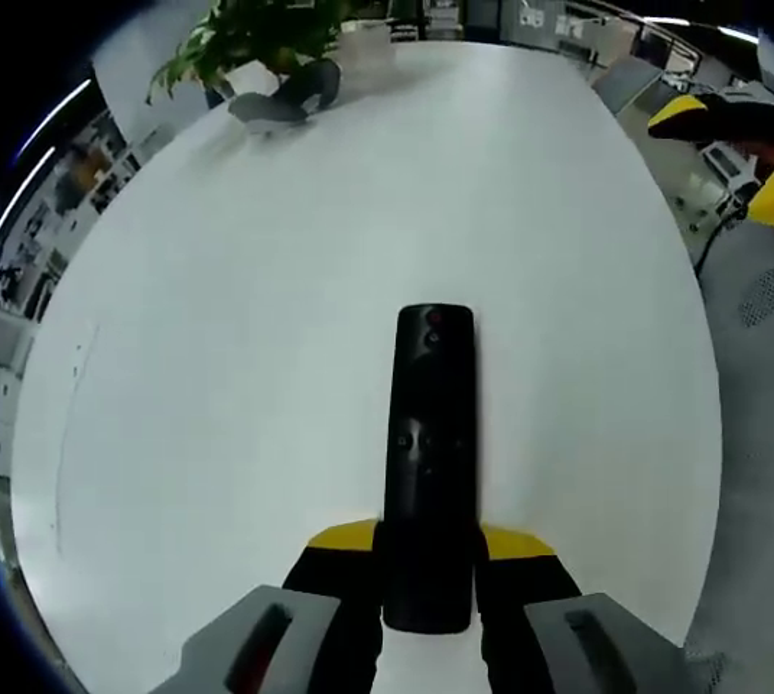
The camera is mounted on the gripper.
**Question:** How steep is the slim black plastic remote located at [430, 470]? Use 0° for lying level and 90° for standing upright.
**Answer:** 1°

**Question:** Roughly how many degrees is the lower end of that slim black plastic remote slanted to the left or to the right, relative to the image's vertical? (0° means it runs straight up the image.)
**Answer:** to the left by 2°

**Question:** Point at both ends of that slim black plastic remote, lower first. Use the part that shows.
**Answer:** [424, 632] and [436, 304]

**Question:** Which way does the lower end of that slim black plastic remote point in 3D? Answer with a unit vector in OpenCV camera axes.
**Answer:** (-0.10, 0.89, -0.44)

